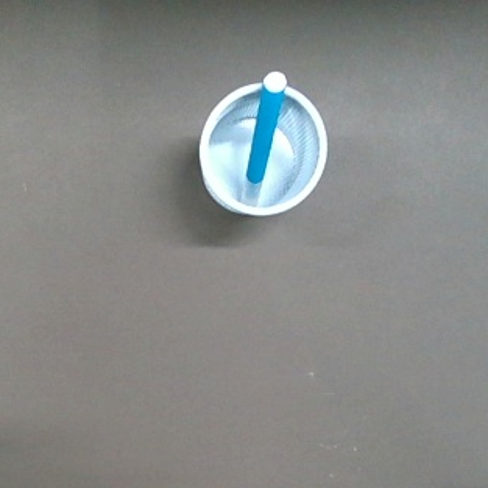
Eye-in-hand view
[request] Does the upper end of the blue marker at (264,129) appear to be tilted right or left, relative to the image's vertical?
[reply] Right
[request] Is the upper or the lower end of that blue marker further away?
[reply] The lower end
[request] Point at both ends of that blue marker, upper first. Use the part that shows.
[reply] (277,72) and (252,183)
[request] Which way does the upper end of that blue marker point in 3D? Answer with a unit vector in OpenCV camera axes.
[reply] [0.13, -0.56, -0.82]
